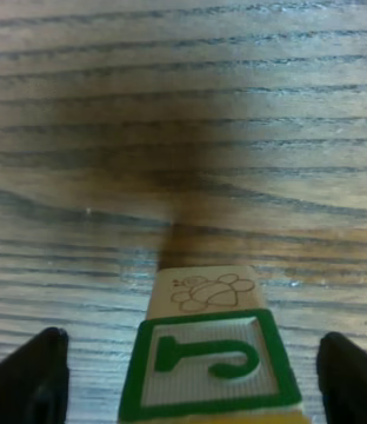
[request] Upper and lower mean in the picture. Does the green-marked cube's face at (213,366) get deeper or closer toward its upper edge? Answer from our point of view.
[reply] deeper
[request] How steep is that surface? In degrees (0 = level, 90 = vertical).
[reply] 88°
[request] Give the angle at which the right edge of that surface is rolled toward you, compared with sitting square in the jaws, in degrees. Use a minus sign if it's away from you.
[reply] 5
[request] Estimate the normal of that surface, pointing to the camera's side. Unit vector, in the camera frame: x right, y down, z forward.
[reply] x=-0.10, y=-0.95, z=-0.28
